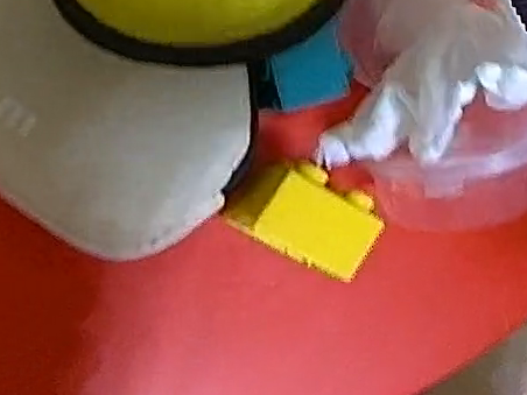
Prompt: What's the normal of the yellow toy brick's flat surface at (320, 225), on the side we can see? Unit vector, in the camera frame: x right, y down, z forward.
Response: [0.30, 0.12, -0.95]

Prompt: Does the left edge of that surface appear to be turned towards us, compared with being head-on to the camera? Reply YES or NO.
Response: YES

